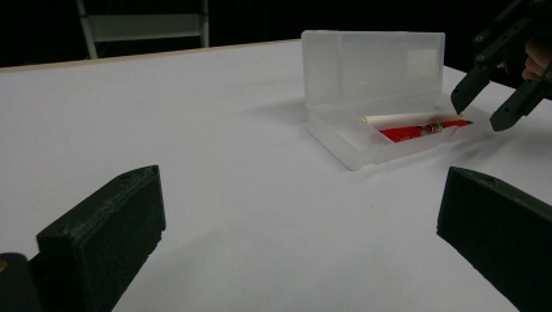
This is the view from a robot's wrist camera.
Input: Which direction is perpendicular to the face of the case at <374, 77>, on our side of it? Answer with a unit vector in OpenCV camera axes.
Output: x=0.49, y=0.26, z=-0.83
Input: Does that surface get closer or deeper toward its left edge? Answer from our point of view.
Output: closer
